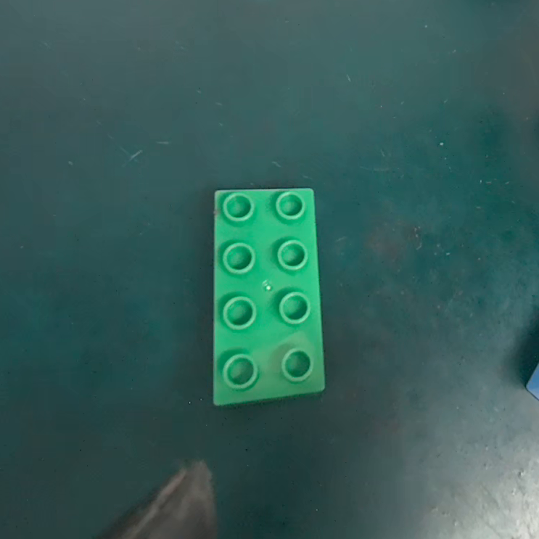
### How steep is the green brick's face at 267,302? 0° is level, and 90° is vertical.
1°.

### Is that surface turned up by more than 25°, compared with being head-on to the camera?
No.

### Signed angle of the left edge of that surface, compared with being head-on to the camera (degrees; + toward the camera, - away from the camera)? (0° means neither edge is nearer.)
-4

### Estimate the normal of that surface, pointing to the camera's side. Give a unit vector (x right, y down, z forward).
x=-0.06, y=-0.29, z=-0.95

